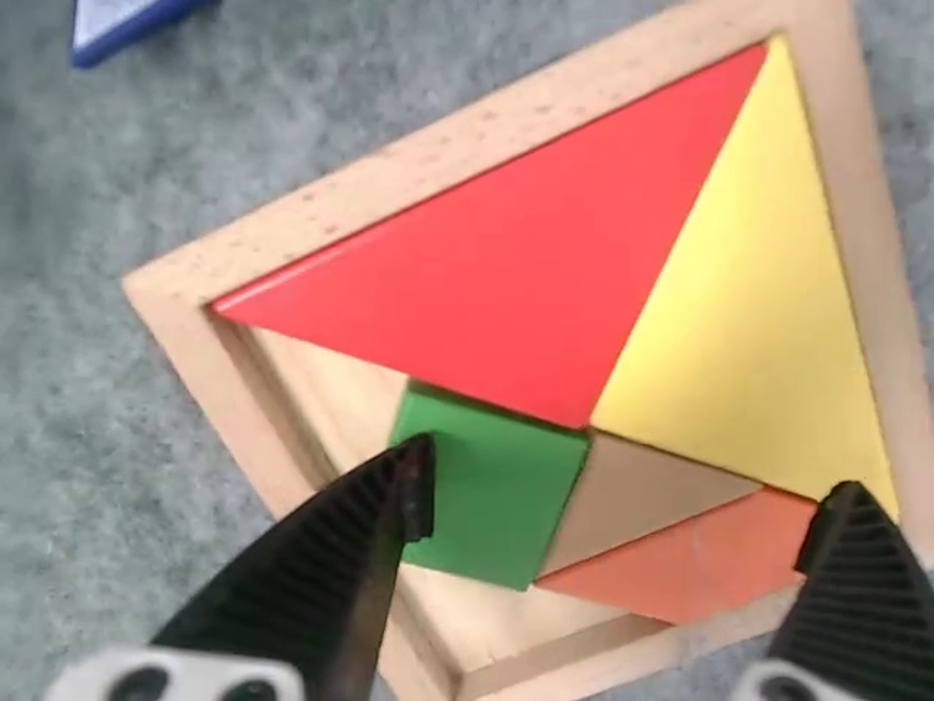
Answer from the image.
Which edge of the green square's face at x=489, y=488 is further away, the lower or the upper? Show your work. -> Normal (right, down, forward): [0.00, 0.40, -0.92]
Result: Lower.
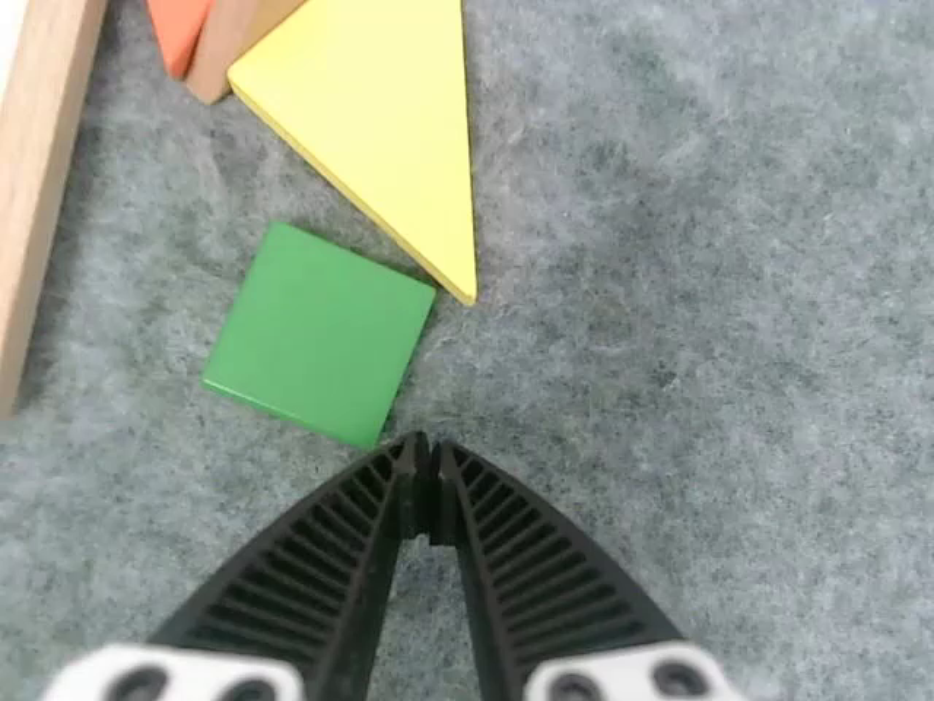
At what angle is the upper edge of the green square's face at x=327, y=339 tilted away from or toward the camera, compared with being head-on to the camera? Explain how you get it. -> Normal (right, down, forward): [0.22, -0.10, -0.97]
Result: Away by 7 degrees.
